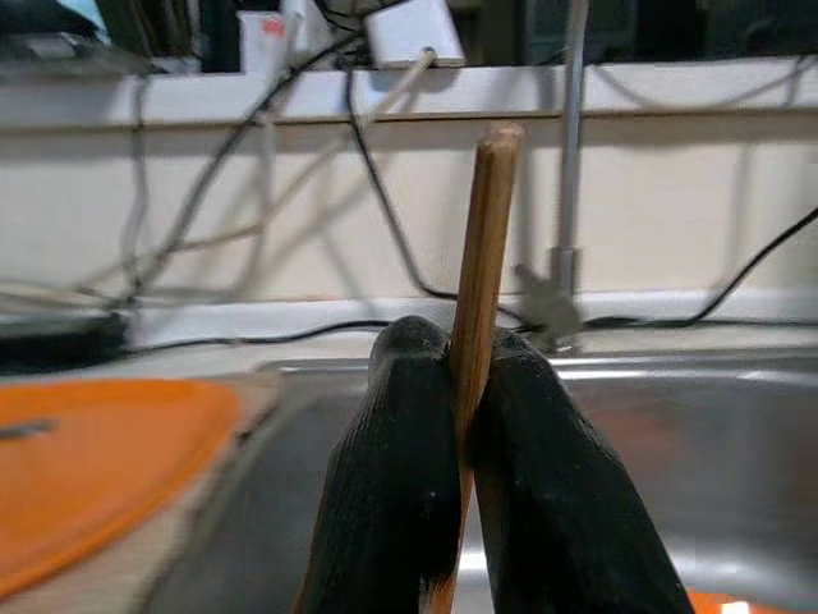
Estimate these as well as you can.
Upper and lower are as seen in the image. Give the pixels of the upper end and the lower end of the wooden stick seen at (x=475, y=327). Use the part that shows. (x=495, y=122) and (x=455, y=539)
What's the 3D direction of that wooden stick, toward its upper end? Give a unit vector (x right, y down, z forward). (0.06, -0.96, -0.26)
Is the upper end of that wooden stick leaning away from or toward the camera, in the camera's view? toward the camera
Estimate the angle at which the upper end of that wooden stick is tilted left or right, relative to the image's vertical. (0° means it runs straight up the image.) right by 6°
